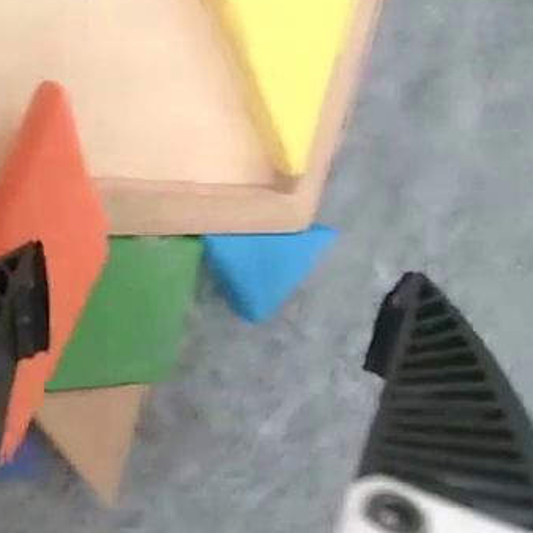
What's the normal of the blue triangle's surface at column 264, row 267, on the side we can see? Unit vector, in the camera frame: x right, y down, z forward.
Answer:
[0.67, 0.33, -0.66]
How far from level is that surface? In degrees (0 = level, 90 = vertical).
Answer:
5°
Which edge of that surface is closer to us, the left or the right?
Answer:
left
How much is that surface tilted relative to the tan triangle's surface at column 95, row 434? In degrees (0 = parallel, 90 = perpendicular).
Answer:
5°
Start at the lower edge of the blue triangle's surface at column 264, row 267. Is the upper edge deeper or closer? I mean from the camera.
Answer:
closer
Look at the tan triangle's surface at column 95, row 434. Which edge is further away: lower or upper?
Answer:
lower
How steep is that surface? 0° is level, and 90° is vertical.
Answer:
4°
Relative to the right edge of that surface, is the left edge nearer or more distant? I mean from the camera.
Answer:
nearer
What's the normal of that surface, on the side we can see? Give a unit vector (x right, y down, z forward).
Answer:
[0.69, 0.39, -0.61]
